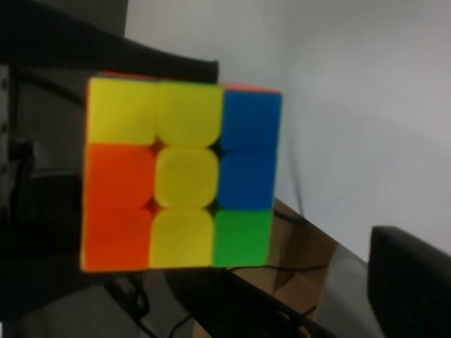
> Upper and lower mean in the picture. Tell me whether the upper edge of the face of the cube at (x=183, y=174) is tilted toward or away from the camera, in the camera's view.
Toward the camera.
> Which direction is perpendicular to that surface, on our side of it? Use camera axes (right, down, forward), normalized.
[0.17, 0.23, -0.96]
